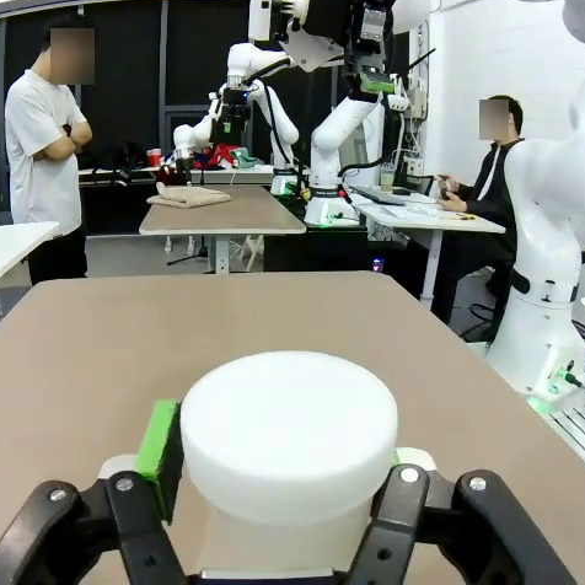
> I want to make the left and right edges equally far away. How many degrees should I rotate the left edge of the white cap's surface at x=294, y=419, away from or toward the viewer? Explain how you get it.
Normal (right, down, forward): [-0.01, -0.92, -0.38]
Result: 0°
